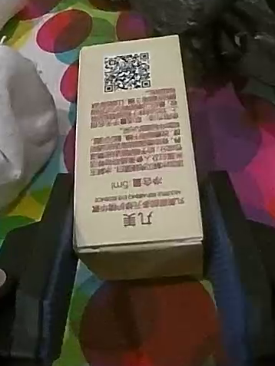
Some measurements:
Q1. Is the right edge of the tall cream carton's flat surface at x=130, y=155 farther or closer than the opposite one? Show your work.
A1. Normal (right, down, forward): x=-0.12, y=-0.39, z=-0.91
Result: Closer

